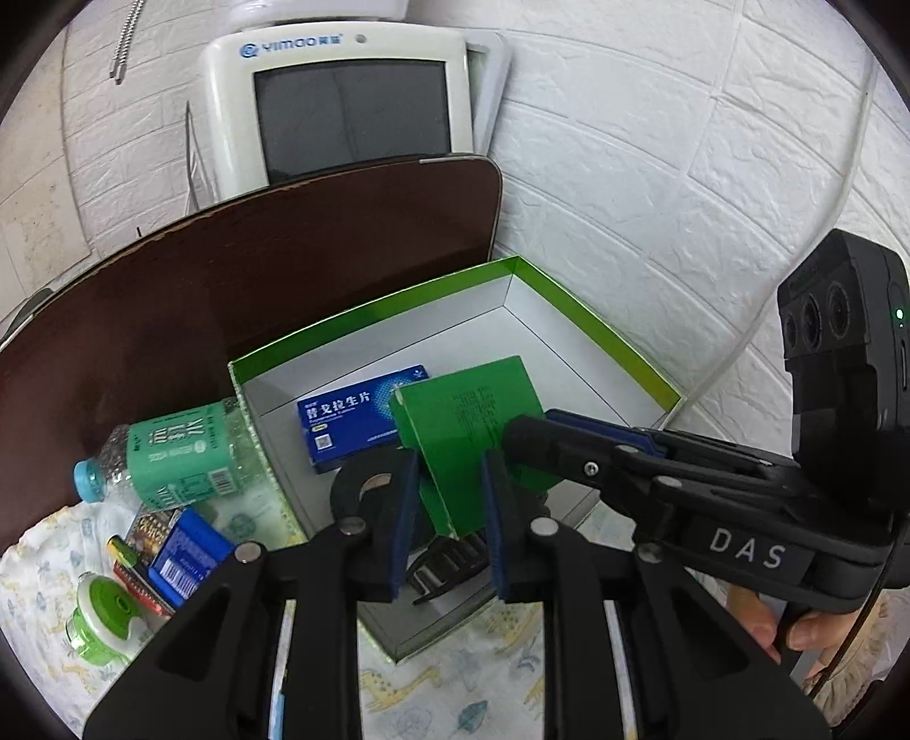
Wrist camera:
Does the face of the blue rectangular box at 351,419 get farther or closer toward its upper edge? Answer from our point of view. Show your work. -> Normal (right, down, forward): (0.16, -0.60, -0.78)
Result: Farther.
